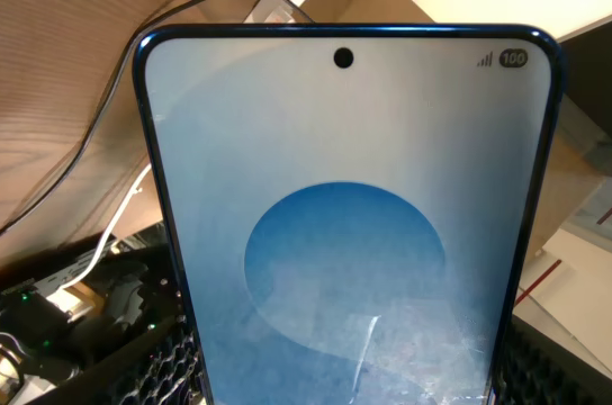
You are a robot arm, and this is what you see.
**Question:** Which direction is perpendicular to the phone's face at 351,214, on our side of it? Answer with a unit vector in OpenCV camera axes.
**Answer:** x=-0.15, y=0.36, z=-0.92

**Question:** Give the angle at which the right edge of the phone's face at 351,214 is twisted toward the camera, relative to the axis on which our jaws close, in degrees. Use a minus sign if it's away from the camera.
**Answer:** 2

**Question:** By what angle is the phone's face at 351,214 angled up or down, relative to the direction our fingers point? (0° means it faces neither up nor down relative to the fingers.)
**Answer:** 5 degrees up

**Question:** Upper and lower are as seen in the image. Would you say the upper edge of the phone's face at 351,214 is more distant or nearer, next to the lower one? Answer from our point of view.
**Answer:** Nearer

